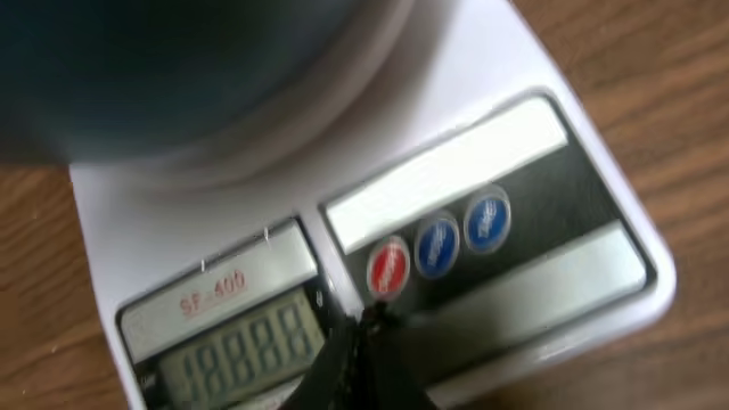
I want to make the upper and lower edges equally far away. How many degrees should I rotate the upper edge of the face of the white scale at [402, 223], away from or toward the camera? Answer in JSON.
{"turn": "toward", "degrees": 3}
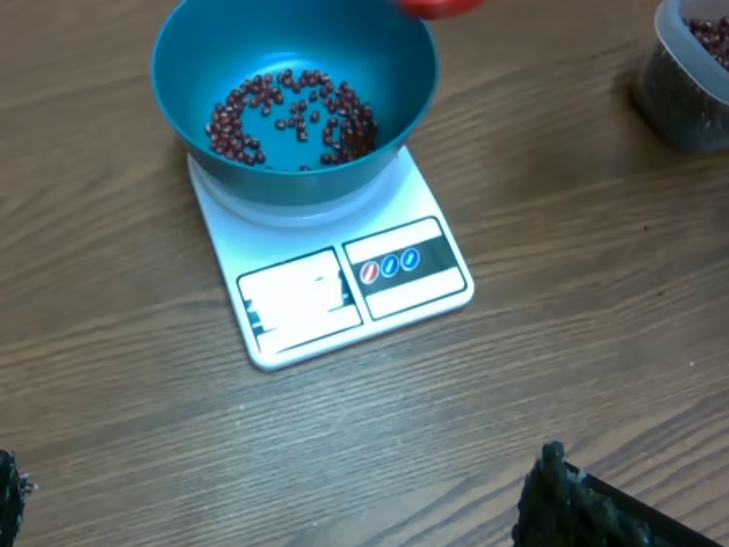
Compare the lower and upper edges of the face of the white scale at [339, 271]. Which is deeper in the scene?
The upper edge
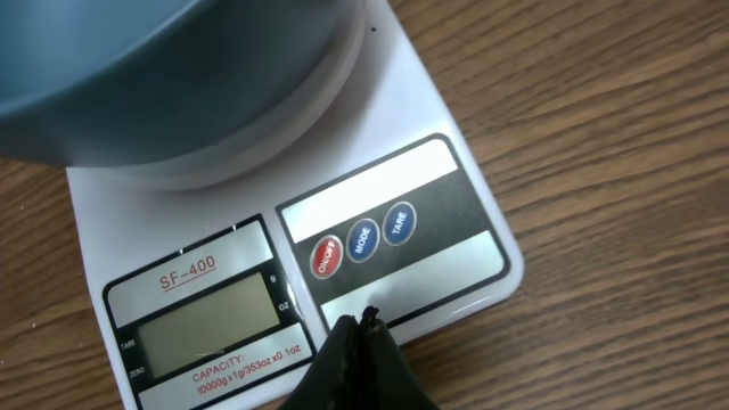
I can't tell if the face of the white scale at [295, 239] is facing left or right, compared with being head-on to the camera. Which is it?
Left
